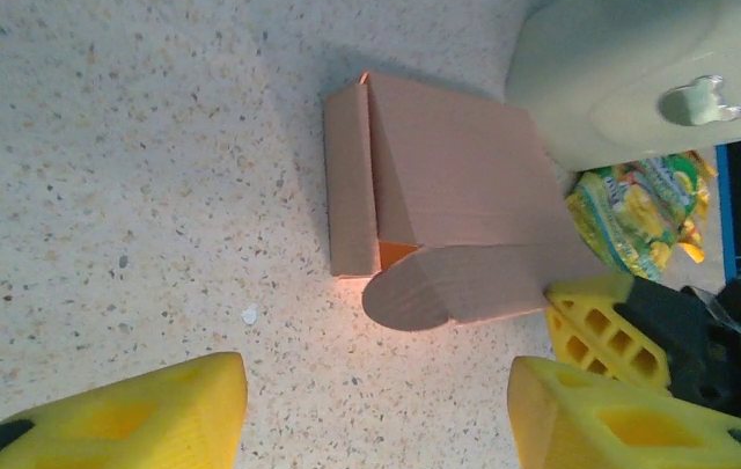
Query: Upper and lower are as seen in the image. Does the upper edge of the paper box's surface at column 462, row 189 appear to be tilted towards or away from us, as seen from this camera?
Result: away from us
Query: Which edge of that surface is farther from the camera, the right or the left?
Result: the right edge
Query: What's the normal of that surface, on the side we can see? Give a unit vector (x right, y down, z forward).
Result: (0.52, -0.43, -0.74)
